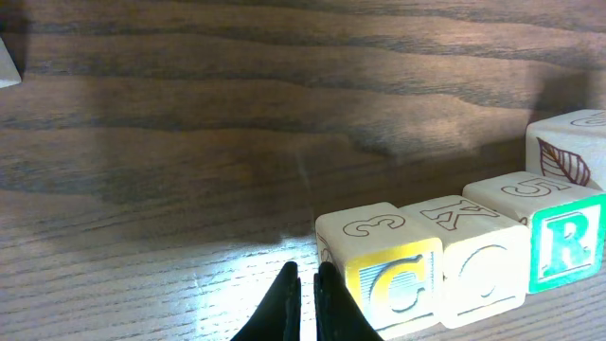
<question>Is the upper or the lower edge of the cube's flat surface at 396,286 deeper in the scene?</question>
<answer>Lower.</answer>
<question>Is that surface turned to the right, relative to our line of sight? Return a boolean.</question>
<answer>True</answer>
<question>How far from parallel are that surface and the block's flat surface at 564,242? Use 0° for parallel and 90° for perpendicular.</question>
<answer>0°.</answer>
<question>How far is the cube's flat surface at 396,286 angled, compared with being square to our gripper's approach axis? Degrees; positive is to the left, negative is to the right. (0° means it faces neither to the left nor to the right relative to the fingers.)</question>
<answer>-13</answer>
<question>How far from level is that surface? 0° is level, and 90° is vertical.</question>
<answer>2°.</answer>
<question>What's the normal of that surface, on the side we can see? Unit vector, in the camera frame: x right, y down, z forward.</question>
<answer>[0.21, 0.19, -0.96]</answer>
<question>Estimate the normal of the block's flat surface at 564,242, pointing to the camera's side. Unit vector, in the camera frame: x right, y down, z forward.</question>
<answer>[0.21, 0.20, -0.96]</answer>
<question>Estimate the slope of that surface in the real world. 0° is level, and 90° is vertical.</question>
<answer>2°.</answer>
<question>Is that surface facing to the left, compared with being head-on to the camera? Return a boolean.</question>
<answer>False</answer>
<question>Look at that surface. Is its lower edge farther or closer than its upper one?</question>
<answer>Farther.</answer>
